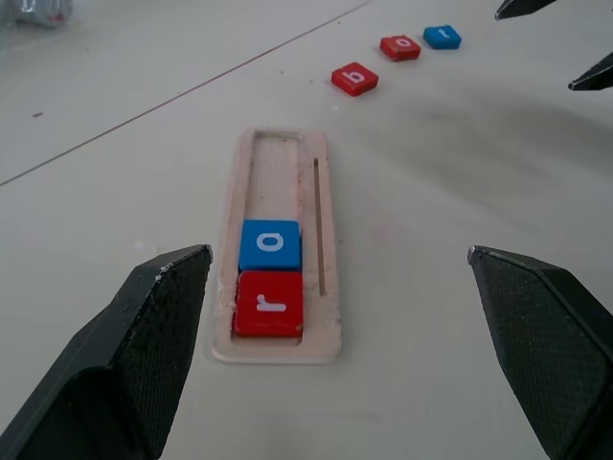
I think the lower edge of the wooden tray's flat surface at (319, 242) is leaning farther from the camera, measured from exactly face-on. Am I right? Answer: no
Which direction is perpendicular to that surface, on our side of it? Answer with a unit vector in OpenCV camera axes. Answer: (0.11, -0.64, -0.76)
